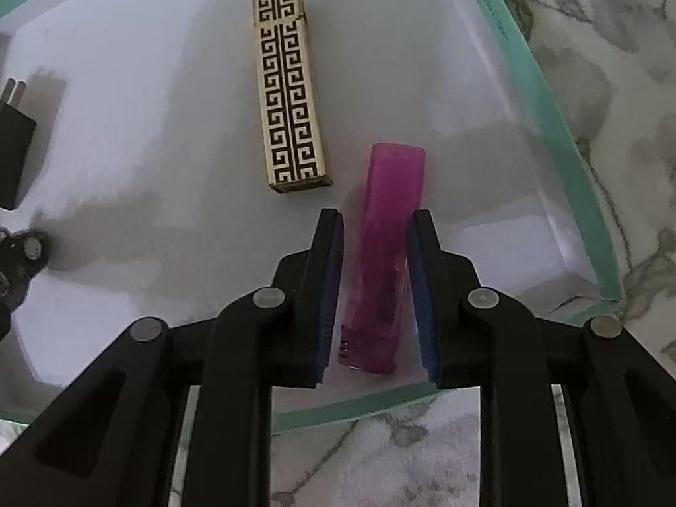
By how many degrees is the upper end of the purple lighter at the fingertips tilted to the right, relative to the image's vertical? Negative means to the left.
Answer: 9
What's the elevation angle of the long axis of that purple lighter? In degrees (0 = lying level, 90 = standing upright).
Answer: 1 deg
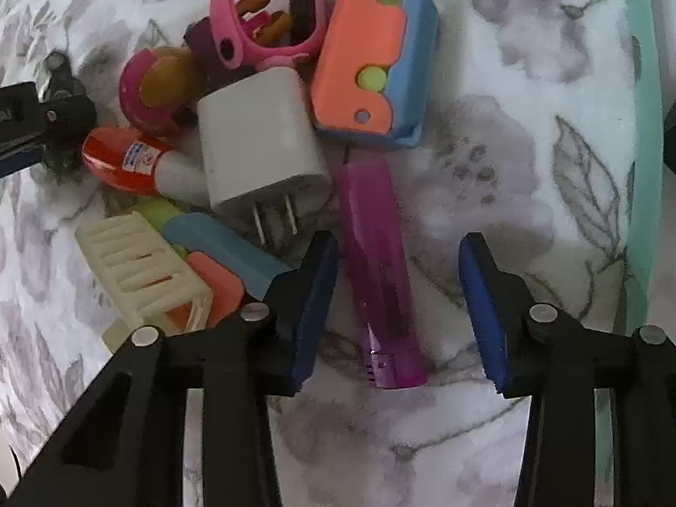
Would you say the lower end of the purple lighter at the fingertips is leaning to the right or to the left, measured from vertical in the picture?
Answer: to the right
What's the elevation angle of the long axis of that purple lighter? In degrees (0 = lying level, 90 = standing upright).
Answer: 3 deg
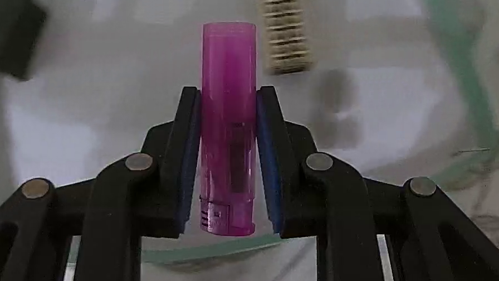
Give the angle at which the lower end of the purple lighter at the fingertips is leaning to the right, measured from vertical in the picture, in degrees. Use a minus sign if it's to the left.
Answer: -1
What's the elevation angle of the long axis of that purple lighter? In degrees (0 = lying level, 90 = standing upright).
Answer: 14 deg
